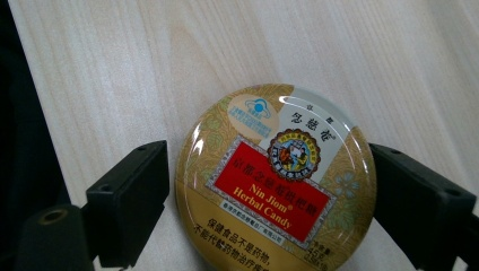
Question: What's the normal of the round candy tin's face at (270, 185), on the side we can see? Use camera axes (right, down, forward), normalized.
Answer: x=-0.01, y=-0.07, z=-1.00

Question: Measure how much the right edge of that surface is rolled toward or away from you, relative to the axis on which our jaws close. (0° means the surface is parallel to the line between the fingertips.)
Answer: 1° toward

